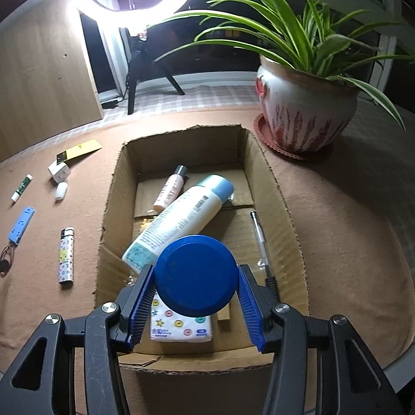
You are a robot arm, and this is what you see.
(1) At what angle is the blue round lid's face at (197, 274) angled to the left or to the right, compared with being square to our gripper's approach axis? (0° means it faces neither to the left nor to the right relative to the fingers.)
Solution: left by 1°
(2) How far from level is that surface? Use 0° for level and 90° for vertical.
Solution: 13°
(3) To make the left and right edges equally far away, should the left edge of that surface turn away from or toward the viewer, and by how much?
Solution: 0°
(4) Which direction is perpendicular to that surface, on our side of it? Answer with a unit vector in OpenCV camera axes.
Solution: [0.04, -0.37, -0.93]
